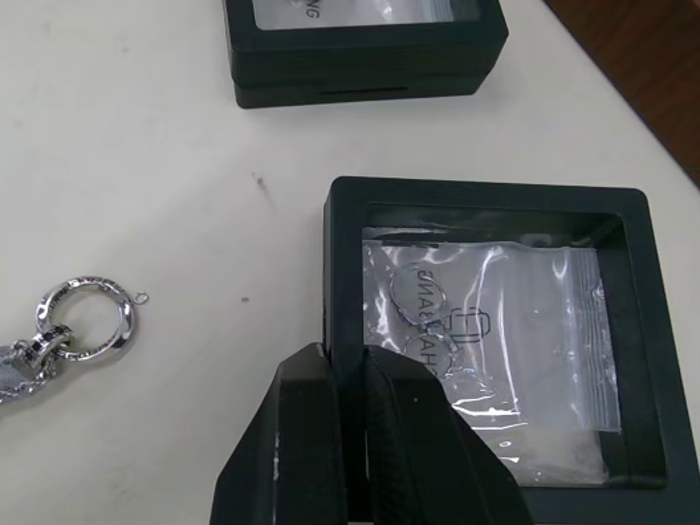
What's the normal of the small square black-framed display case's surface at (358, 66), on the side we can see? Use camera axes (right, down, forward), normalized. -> [0.17, 0.85, -0.50]
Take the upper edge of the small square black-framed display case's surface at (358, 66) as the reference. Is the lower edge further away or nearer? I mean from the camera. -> Further away
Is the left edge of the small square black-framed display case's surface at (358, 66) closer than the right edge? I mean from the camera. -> Yes
